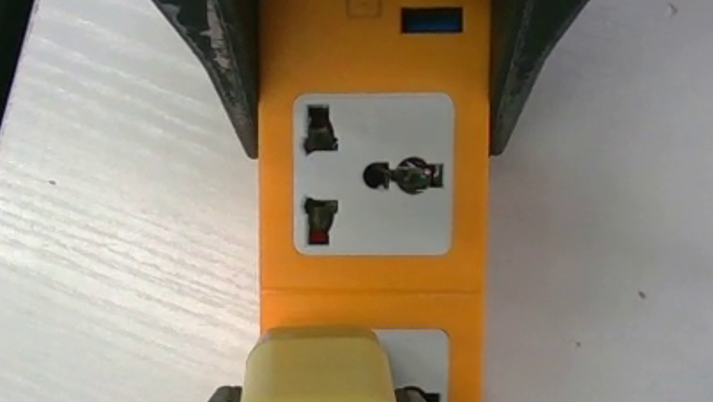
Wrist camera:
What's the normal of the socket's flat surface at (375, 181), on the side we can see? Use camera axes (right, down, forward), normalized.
x=0.01, y=-0.06, z=-1.00
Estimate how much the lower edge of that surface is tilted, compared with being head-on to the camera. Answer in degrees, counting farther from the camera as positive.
-5
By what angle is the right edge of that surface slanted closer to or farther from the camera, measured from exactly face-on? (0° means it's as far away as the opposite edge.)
2° farther
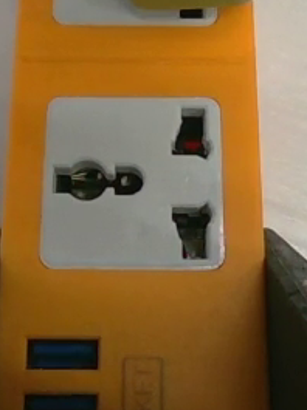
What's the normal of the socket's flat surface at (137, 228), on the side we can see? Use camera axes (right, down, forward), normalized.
x=0.01, y=-0.24, z=-0.97
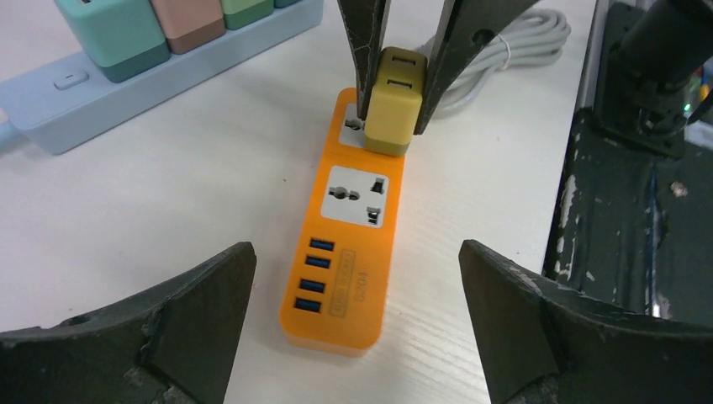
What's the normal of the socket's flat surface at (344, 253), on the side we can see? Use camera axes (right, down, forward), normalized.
x=0.11, y=-0.47, z=-0.88
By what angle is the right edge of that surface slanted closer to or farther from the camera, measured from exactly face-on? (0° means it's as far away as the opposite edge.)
5° farther
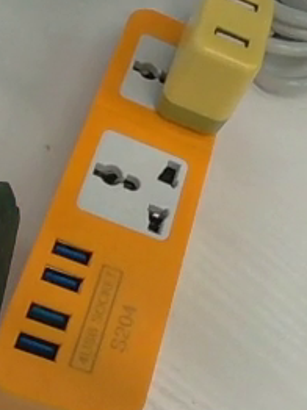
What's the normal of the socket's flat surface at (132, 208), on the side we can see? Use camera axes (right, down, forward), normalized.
x=0.31, y=-0.38, z=-0.87
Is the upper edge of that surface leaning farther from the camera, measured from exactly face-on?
Yes
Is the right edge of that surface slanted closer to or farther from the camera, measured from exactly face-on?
Farther
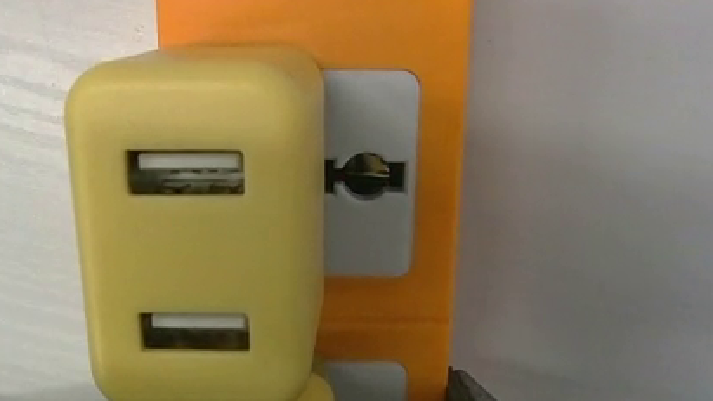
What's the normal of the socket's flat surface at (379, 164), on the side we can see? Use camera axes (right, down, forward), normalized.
x=0.02, y=0.21, z=-0.98
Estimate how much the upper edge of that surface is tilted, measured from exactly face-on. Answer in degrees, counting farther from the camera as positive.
-9
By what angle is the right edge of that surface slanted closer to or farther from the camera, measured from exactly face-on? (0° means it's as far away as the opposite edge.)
3° farther
